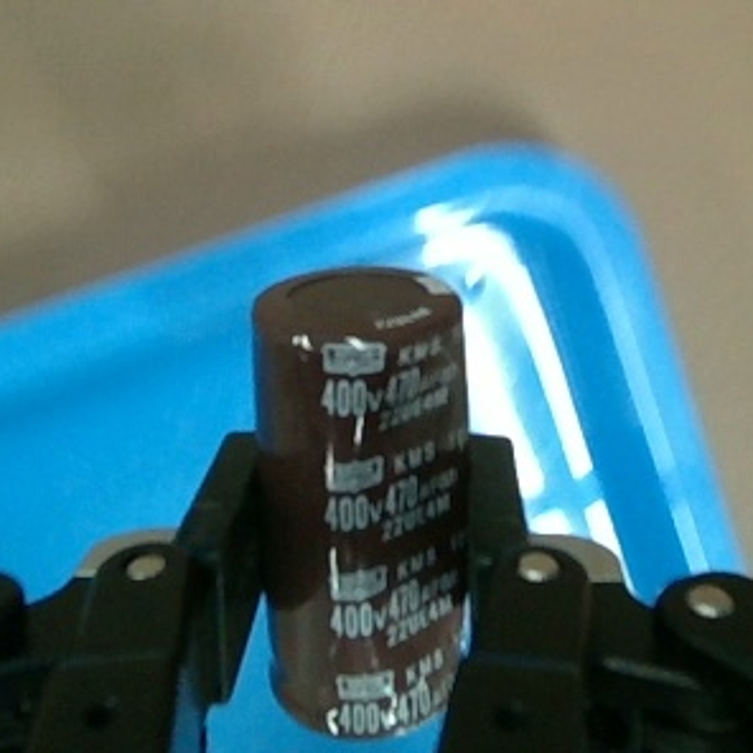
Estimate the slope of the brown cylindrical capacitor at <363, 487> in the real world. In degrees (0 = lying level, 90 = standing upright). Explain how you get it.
Ends: lower <373, 735>; upper <354, 269>
Axis, upper to lower (right, down, forward): x=0.04, y=0.93, z=0.36
Up: x=0.11, y=0.30, z=-0.95
Result: 4 degrees.
